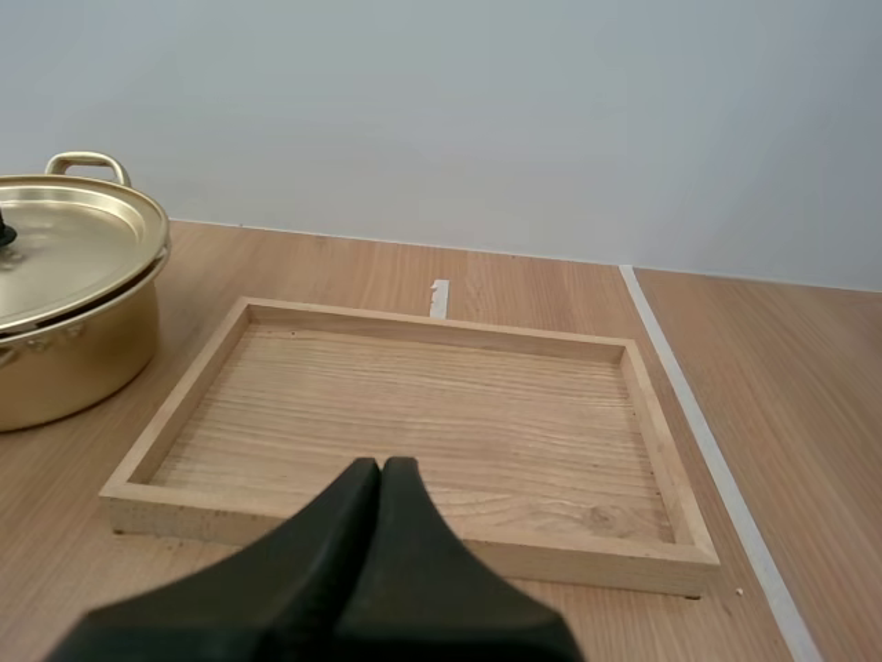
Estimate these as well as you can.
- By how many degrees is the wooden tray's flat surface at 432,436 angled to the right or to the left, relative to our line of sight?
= 6 deg right.
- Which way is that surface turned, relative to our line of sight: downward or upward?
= Up.
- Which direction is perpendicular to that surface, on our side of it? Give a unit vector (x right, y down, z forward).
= (0.09, -0.81, -0.58)
